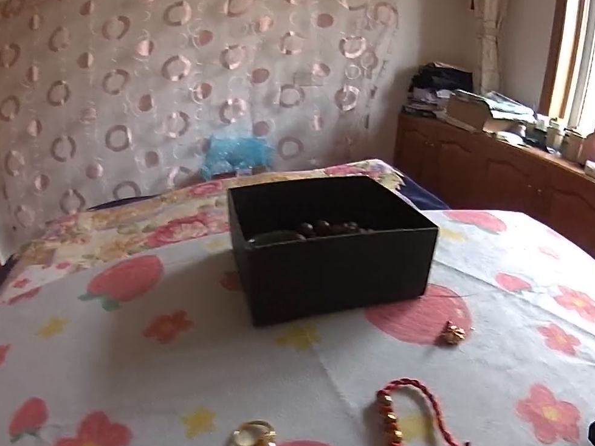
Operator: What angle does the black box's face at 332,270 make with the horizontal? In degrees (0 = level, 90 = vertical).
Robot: 89 degrees
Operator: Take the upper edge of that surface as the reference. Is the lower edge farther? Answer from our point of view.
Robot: Yes
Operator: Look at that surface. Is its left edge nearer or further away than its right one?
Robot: Nearer
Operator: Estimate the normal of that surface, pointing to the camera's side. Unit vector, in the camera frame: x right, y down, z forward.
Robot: [0.25, 0.37, -0.89]
